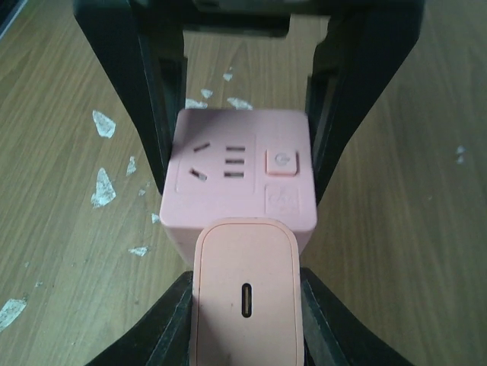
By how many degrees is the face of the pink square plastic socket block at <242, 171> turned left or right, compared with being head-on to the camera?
left by 1 degree
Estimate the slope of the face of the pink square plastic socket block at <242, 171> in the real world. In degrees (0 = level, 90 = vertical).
2 degrees
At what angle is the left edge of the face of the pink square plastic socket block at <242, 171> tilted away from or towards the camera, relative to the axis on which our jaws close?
0 degrees
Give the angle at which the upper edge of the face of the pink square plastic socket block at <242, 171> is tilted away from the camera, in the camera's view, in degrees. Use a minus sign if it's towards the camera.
31
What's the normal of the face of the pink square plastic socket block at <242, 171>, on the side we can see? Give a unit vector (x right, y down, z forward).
(-0.02, -0.49, -0.87)
